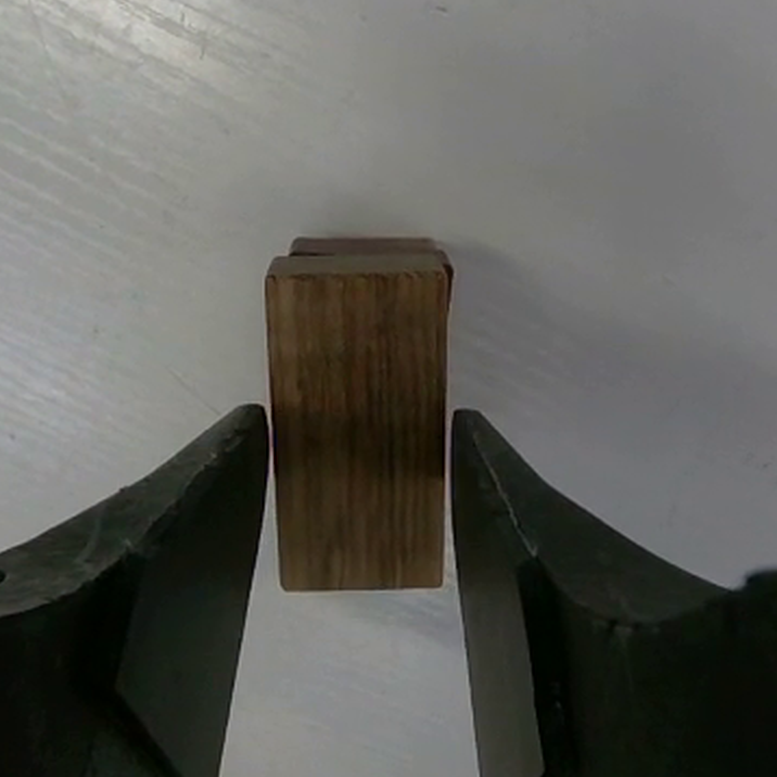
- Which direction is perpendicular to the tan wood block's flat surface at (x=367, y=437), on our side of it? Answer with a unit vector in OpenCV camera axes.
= [0.03, 0.32, -0.95]
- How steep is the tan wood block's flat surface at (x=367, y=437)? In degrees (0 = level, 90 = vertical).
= 3°
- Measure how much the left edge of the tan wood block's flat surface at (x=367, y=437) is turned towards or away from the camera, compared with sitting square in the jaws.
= 2° towards
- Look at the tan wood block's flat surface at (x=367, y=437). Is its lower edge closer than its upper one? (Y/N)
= N
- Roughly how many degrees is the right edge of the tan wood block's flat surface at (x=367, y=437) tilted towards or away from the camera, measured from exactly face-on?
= 1° away
